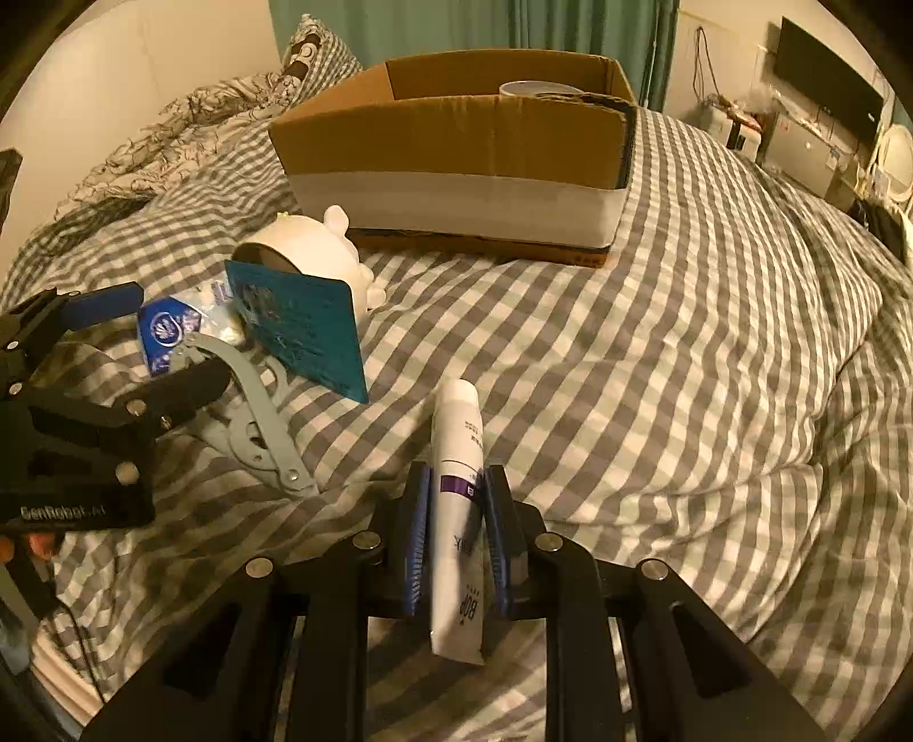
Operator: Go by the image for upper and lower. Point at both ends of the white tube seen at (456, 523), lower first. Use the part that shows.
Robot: (455, 665) and (457, 378)
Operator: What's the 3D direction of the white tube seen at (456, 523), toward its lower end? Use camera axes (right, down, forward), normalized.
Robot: x=-0.01, y=0.68, z=-0.73
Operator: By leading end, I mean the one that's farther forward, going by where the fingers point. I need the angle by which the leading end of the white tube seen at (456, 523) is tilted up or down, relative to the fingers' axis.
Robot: 30 degrees up.
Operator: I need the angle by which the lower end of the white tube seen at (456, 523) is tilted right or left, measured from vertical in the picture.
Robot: 1 degree left.
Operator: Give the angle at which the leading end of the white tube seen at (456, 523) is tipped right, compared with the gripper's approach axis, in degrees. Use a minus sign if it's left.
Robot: 1
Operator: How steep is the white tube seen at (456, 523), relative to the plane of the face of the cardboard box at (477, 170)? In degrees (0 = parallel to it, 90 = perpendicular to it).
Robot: 67 degrees.
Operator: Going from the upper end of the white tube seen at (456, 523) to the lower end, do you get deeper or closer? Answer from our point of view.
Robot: Closer.
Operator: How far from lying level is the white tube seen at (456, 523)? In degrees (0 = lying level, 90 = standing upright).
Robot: 18 degrees.
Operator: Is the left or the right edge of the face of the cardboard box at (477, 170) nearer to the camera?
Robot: The right edge.
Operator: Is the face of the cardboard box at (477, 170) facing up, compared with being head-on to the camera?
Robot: Nope.
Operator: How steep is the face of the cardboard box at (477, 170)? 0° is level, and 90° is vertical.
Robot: 89 degrees.
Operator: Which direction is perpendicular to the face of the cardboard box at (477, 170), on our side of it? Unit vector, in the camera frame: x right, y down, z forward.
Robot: x=-0.26, y=0.84, z=-0.48
